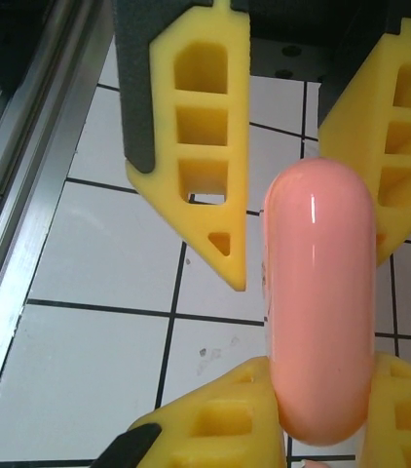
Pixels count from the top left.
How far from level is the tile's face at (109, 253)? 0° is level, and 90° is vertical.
0 degrees
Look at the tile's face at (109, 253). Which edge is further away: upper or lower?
the upper edge
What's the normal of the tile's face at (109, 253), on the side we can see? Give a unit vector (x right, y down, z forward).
[0.11, -0.37, -0.92]
